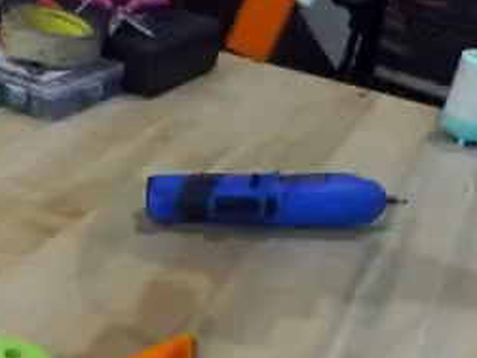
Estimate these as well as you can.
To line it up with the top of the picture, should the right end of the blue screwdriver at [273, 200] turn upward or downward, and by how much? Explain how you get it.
Ends: right [403, 204]; left [147, 197]
Result: turn it upward by 1°

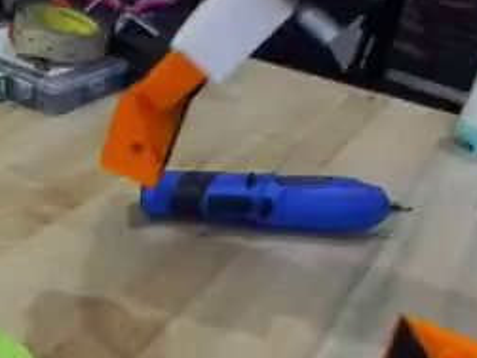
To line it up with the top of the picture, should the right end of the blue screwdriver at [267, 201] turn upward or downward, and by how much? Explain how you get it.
Ends: right [407, 212]; left [141, 192]
Result: turn it upward by 4°

